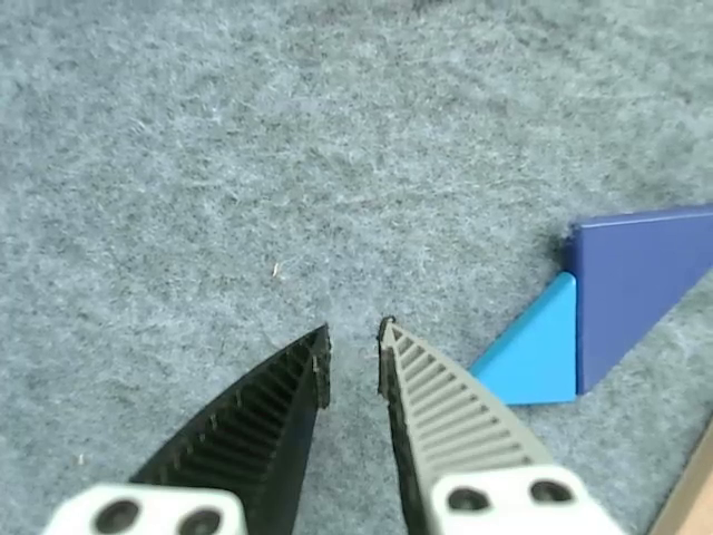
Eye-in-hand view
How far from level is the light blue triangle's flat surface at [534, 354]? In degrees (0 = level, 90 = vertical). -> 1 deg
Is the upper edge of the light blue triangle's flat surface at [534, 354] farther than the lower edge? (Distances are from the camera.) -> Nope
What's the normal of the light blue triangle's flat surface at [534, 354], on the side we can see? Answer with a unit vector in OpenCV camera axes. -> (-0.02, 0.16, -0.99)
